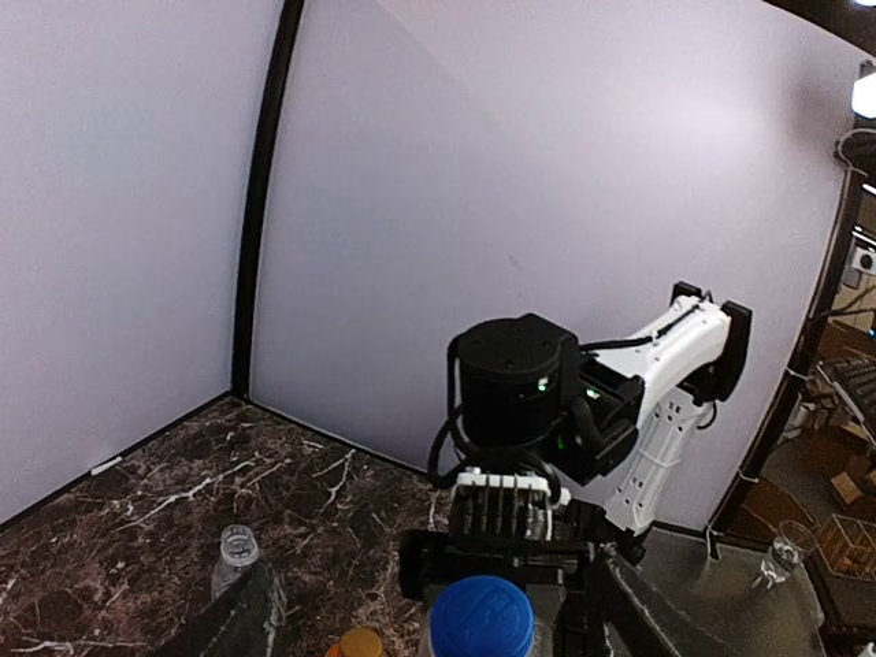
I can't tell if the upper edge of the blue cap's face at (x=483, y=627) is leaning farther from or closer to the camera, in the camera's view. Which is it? farther from the camera
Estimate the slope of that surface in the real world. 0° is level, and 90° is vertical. 31 deg
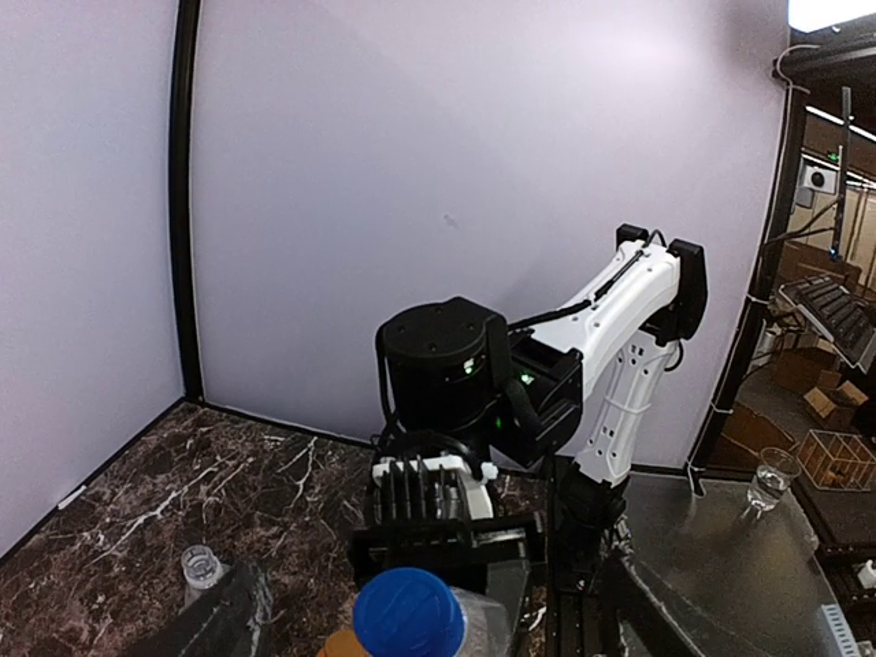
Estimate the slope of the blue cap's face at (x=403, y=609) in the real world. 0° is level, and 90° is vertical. 36 deg
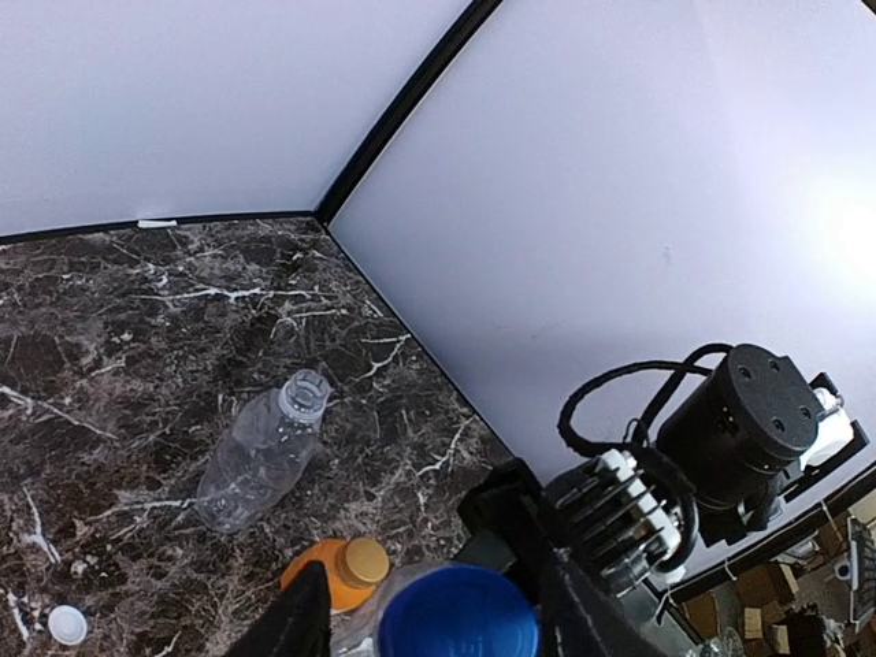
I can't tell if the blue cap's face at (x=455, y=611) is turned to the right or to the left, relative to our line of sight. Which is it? to the right
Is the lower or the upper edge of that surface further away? the upper edge
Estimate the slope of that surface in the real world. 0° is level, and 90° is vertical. 30 deg
